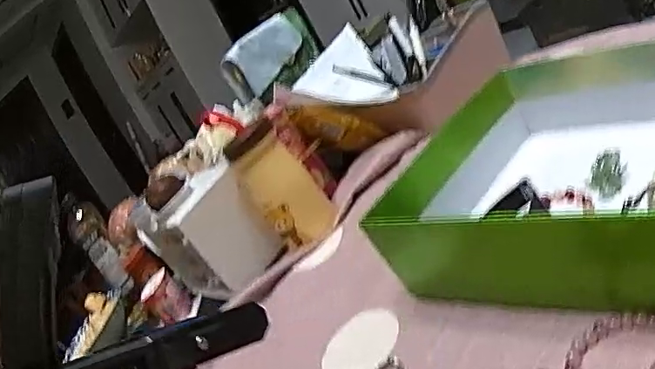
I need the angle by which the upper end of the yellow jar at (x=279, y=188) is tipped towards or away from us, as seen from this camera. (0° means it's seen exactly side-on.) 8 degrees towards
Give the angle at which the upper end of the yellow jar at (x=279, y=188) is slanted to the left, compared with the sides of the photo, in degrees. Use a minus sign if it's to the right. 38
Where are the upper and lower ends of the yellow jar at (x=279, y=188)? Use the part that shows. (x=239, y=136) and (x=321, y=240)
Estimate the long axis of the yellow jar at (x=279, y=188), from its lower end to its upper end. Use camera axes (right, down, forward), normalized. [-0.63, -0.75, -0.19]
